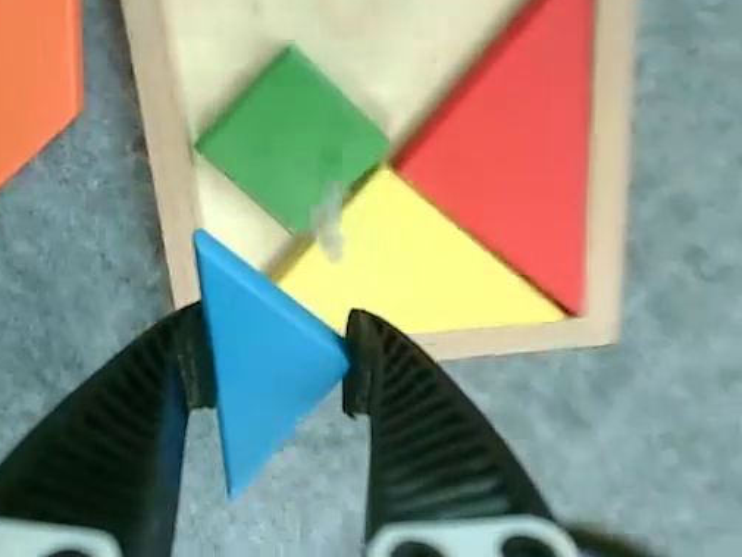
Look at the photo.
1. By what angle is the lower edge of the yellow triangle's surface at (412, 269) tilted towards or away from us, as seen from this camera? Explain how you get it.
Normal (right, down, forward): x=0.14, y=0.40, z=-0.90
Result: away by 23°
